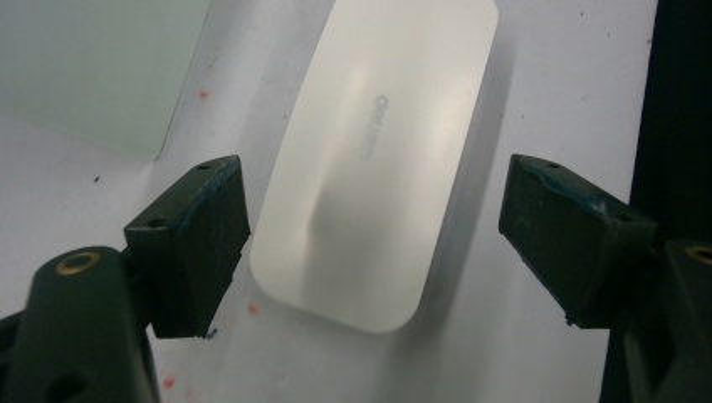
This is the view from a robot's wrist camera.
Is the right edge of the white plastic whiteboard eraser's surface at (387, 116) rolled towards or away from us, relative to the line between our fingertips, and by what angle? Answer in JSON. {"direction": "towards", "degrees": 7}
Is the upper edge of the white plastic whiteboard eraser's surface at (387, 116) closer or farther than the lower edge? farther
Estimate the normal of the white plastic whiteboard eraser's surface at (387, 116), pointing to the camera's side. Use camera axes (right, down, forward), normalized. x=-0.12, y=-0.16, z=-0.98
